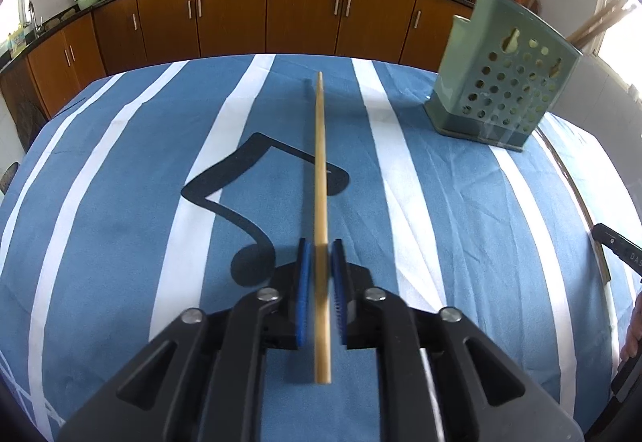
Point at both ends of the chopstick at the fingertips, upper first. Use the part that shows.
(319,72) and (322,383)
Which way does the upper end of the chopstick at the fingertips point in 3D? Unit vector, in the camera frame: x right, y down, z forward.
x=-0.01, y=-0.86, z=0.51
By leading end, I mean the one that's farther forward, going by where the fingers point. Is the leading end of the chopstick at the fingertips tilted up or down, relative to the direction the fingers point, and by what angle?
up by 36°
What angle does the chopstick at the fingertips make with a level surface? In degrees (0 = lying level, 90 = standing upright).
0°
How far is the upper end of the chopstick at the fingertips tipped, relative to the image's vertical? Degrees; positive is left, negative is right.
1
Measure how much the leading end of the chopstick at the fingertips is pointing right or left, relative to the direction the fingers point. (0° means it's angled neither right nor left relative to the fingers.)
0°
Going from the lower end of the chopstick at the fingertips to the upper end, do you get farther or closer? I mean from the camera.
farther
